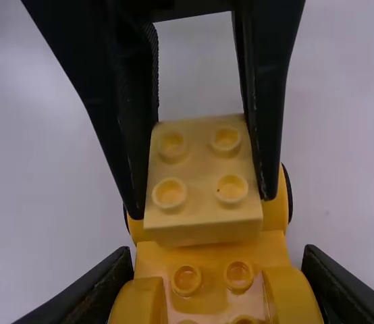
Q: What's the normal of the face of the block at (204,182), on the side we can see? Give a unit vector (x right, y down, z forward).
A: x=-0.15, y=-0.49, z=-0.86
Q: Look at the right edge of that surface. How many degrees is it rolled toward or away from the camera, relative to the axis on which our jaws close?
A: 3 degrees toward
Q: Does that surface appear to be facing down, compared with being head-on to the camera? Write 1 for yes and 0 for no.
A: 0
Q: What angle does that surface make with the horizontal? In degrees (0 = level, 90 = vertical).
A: 6 degrees
